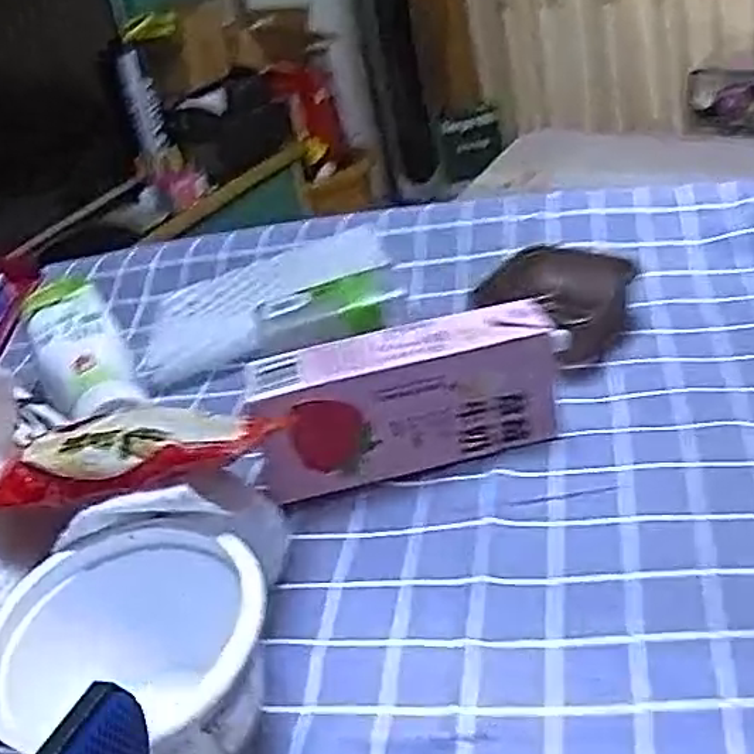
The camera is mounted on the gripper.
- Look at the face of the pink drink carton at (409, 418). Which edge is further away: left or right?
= right
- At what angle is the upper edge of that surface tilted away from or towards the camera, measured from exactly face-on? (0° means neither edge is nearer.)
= 26° towards
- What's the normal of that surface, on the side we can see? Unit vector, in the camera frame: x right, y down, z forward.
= [0.13, 0.38, -0.91]
